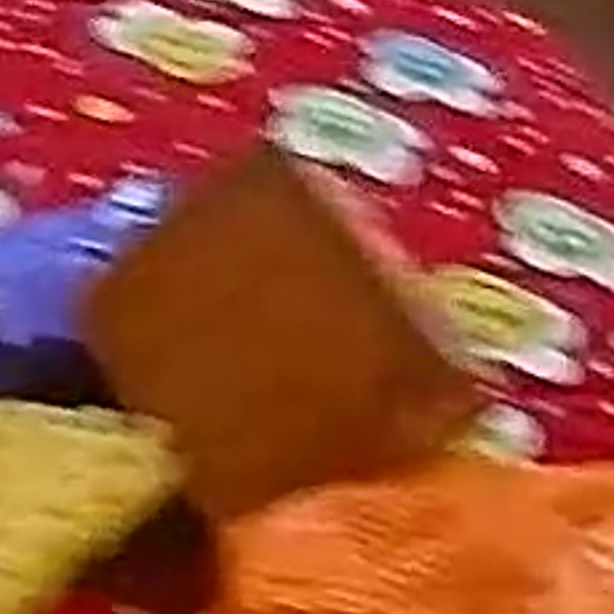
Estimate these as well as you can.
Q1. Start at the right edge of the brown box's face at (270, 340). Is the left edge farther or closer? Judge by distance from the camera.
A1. Farther.

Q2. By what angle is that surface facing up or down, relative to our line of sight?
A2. 4° up.

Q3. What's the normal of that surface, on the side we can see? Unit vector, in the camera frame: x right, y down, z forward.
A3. x=-0.27, y=-0.08, z=-0.96

